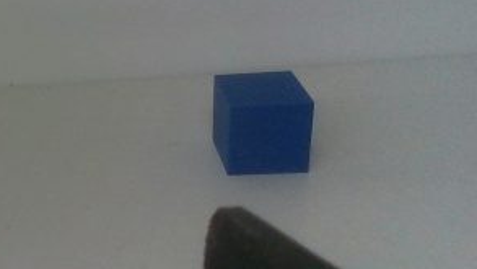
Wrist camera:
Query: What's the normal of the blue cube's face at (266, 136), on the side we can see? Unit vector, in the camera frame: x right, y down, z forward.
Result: (0.17, 0.46, -0.87)
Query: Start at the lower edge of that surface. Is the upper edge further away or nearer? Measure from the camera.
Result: nearer
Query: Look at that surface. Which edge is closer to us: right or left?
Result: left
